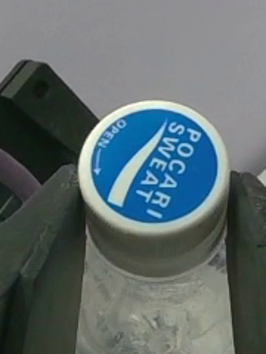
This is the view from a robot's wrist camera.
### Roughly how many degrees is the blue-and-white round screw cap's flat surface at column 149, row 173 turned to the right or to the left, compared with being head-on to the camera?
1° left

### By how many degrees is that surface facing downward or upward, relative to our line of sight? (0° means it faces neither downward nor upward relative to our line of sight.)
20° up

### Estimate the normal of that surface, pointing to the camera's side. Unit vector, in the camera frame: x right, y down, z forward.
[-0.03, -0.34, -0.94]

